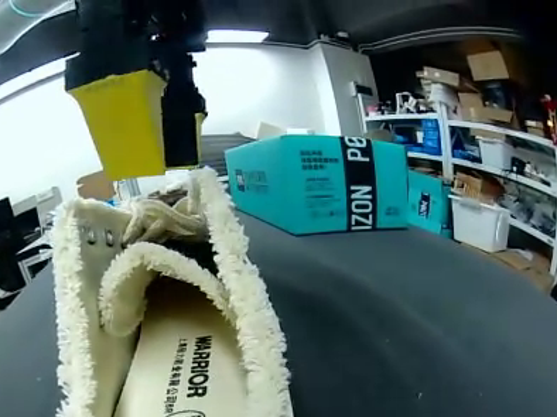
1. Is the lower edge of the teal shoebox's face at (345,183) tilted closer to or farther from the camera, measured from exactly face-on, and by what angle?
5° farther from the camera.
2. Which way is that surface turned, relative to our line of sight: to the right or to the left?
To the right.
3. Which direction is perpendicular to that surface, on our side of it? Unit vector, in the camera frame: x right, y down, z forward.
x=0.38, y=0.13, z=-0.92
